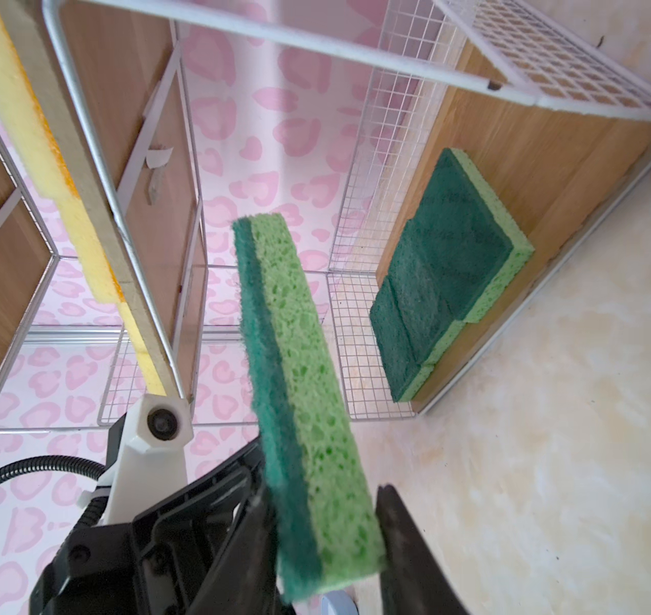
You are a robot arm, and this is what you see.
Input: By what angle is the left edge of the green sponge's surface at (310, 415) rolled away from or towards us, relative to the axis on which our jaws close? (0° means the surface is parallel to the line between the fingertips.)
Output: 1° away from us
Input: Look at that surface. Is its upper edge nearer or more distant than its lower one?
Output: more distant
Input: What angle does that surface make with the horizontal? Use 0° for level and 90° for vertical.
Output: 79°
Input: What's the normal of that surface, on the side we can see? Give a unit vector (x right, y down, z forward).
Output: x=-0.01, y=-0.60, z=-0.80
